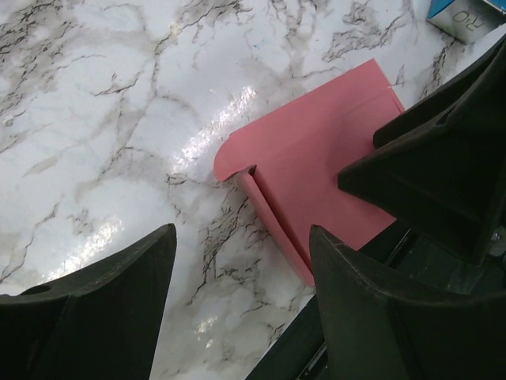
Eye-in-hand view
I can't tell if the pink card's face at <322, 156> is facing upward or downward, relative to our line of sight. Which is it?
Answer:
upward
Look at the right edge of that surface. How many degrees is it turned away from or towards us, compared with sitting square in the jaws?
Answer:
17 degrees away from us
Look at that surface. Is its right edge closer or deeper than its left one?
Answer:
deeper
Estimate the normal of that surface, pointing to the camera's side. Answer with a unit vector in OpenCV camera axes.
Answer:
[0.28, -0.11, -0.95]
